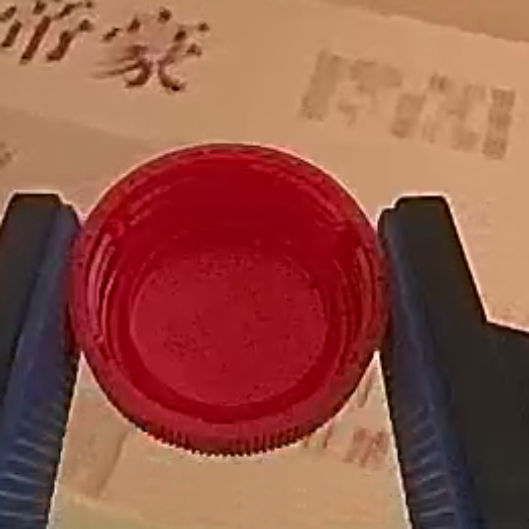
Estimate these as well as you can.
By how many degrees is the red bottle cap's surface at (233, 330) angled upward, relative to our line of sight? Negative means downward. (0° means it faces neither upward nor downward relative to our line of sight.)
8
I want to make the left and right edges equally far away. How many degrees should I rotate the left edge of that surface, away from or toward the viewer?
turn it 9 degrees toward the viewer
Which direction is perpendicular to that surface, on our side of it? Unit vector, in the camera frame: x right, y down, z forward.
[-0.13, -0.19, -0.97]
